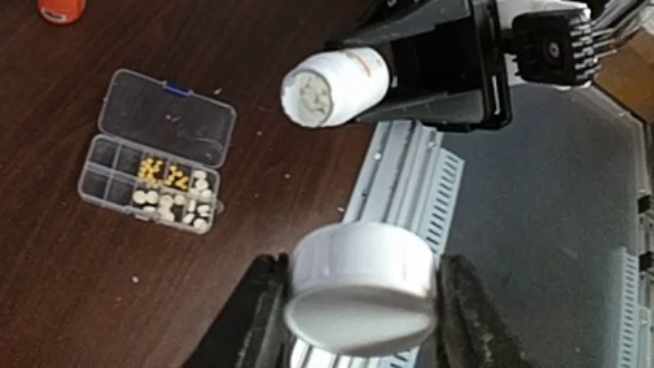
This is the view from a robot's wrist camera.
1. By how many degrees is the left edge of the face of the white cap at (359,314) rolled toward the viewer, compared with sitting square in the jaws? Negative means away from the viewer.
-4
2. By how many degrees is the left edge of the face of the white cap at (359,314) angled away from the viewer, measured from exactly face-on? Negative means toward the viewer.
8
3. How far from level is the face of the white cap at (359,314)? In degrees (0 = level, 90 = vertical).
72 degrees
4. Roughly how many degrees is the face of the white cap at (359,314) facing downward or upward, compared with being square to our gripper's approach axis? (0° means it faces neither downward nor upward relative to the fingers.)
Down by 1 degree
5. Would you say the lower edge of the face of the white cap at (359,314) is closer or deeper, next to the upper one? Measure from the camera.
Deeper
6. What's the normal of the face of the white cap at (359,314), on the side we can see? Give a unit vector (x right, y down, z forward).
[-0.12, 0.70, -0.71]
